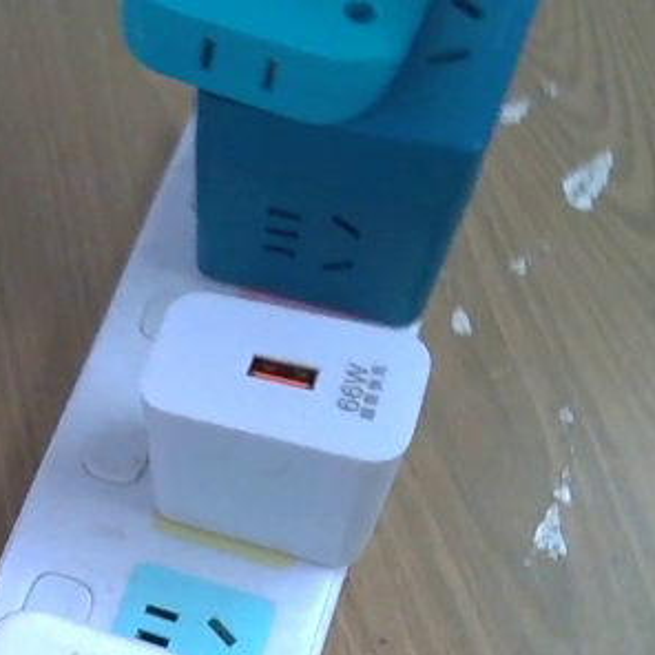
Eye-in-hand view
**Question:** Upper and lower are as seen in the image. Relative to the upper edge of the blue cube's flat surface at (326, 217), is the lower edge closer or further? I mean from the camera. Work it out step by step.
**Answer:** Normal (right, down, forward): [-0.24, 0.79, -0.56]
Result: Further

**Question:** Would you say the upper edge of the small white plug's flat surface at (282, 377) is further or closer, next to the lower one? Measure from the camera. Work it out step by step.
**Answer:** Normal (right, down, forward): [0.10, -0.58, -0.81]
Result: Further

